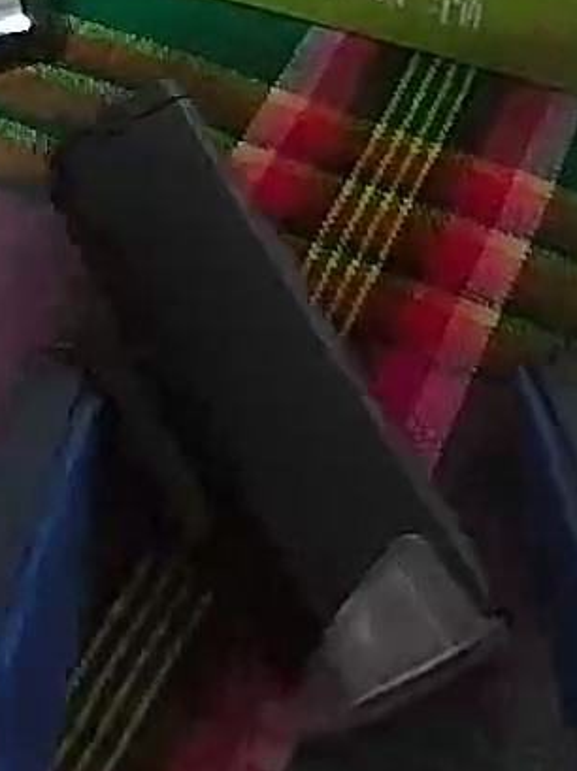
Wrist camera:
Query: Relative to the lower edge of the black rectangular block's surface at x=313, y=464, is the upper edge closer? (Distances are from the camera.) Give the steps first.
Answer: Normal (right, down, forward): x=-0.06, y=-0.41, z=-0.91
Result: no
